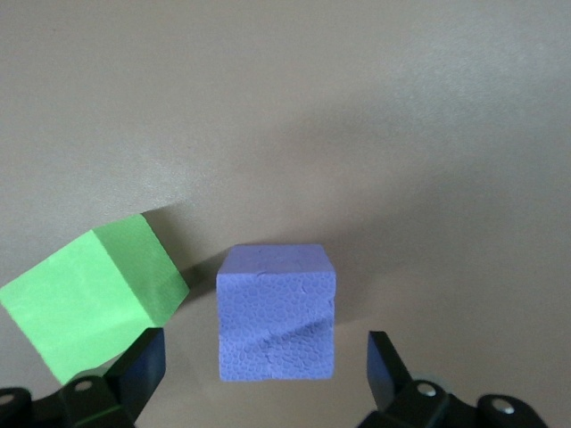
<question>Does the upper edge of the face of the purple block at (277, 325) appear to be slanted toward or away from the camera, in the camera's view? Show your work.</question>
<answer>Normal (right, down, forward): [0.04, 0.12, -0.99]
Result: Toward the camera.</answer>
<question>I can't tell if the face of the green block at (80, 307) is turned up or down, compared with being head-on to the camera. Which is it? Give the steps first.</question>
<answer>Normal (right, down, forward): [0.01, 0.13, -0.99]
Result: Down.</answer>
